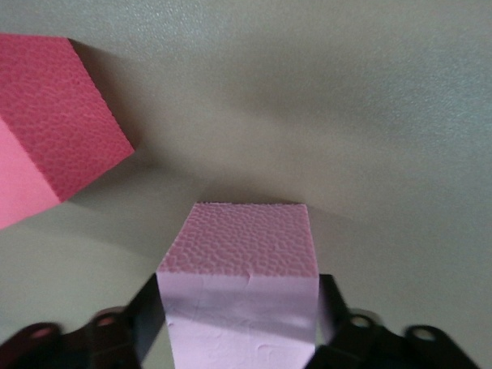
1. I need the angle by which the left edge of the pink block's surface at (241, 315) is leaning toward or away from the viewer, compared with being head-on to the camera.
away by 8°
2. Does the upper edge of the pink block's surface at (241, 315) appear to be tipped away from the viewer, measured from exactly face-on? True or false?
false
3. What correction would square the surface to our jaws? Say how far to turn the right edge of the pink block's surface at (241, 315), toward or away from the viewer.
turn it away from the viewer by 3°
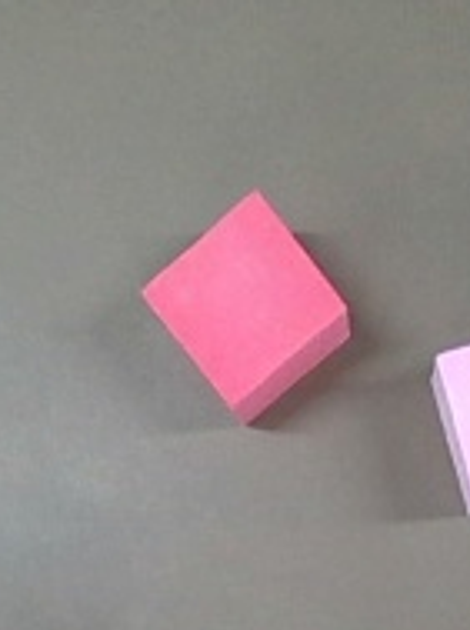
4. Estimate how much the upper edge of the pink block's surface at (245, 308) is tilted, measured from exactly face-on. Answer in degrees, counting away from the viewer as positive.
12
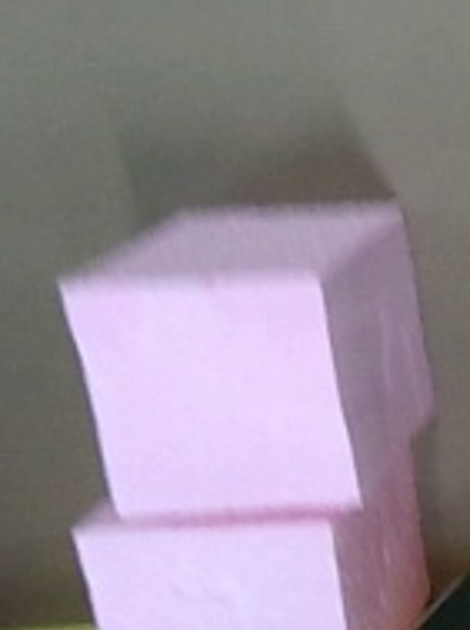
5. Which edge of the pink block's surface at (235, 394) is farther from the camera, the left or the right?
left
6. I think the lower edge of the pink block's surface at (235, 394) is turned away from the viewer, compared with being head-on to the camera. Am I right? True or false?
true
